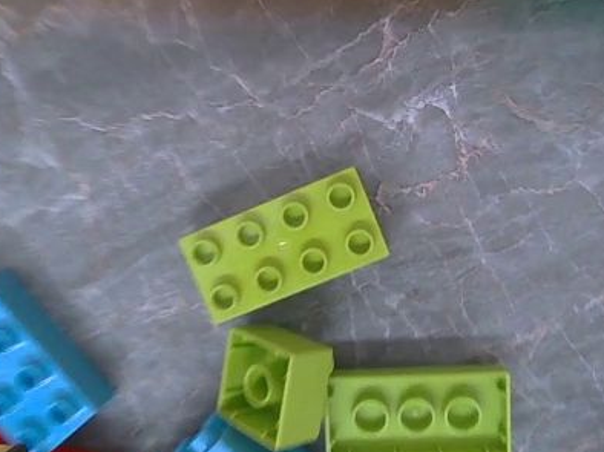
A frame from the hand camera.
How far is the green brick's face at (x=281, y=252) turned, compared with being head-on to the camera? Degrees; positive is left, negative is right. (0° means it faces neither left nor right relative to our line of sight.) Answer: 8
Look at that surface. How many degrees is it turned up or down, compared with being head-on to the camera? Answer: 6° down.
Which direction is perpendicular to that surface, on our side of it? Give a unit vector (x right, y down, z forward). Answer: [-0.10, 0.07, -0.99]
